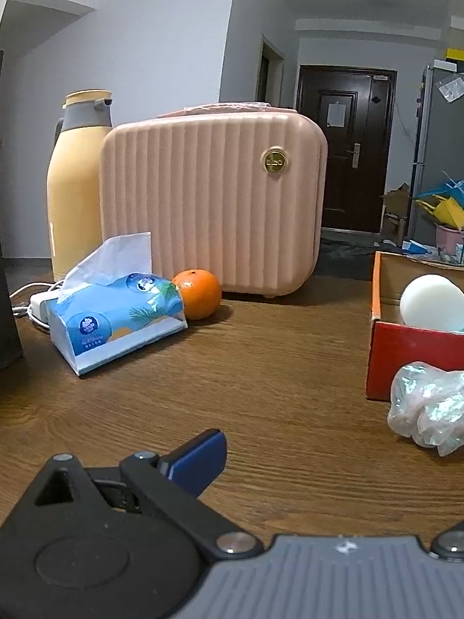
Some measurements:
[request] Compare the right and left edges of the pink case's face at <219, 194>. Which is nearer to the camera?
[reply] Right
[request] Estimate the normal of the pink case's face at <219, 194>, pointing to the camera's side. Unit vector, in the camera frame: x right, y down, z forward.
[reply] x=-0.31, y=0.38, z=-0.87
